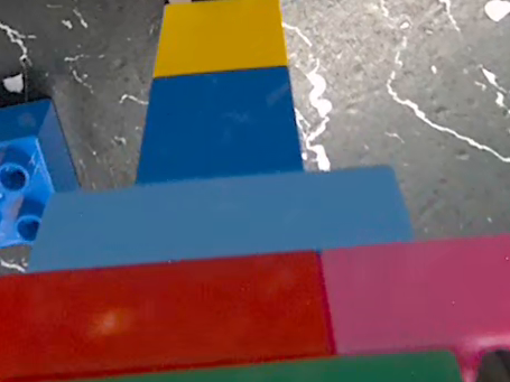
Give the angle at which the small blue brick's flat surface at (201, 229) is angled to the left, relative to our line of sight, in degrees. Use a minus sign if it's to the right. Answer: 4
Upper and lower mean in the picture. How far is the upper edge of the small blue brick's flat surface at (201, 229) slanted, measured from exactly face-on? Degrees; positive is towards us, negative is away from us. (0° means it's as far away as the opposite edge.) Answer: -53
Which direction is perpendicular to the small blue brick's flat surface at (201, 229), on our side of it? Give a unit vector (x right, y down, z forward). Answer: x=-0.01, y=-0.83, z=-0.56
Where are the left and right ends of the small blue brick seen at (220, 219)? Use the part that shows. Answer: (29, 238) and (408, 201)
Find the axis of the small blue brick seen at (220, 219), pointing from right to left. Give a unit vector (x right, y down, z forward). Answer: x=-0.99, y=0.09, z=-0.10
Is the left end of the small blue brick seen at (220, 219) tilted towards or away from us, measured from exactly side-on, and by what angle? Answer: towards us by 3 deg
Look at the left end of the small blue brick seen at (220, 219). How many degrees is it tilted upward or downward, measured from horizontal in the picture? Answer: downward by 6 deg
